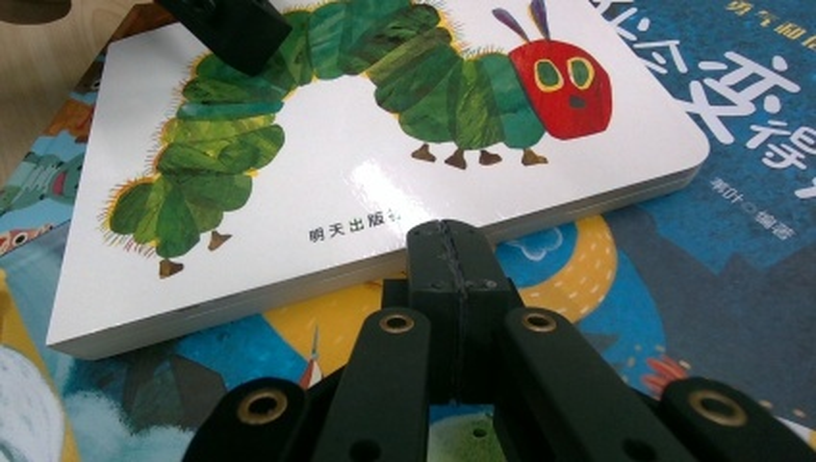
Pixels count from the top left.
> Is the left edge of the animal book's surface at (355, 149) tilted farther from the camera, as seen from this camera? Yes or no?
Yes
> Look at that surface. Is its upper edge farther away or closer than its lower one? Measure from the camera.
Farther away
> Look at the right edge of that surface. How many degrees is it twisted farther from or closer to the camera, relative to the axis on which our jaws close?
7 degrees closer to the camera
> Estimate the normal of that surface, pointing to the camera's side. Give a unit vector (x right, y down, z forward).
(-0.11, -0.50, -0.86)
